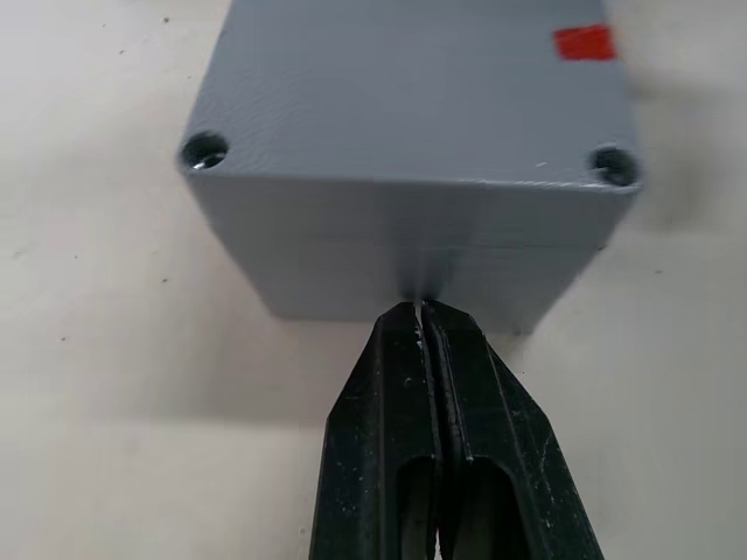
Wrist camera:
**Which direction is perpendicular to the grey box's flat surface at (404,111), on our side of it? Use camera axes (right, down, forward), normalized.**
x=-0.01, y=-0.47, z=-0.88

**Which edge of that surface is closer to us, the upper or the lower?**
the lower edge

